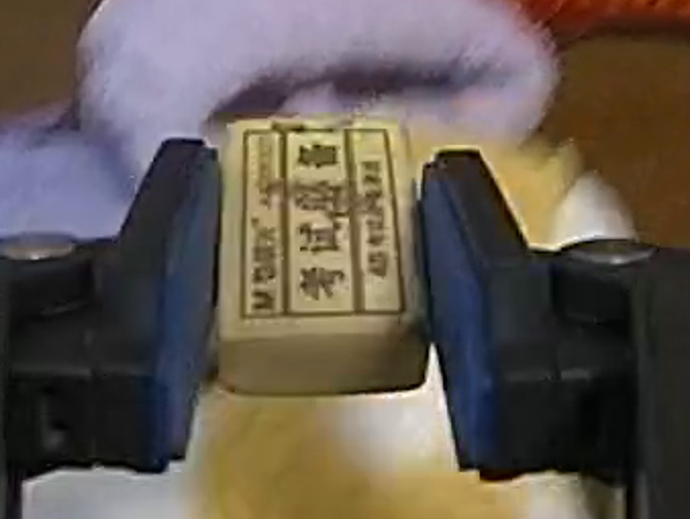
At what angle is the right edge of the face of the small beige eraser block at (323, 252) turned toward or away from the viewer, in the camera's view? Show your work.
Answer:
Normal (right, down, forward): [-0.01, -0.62, -0.79]
Result: 1 degree toward the viewer
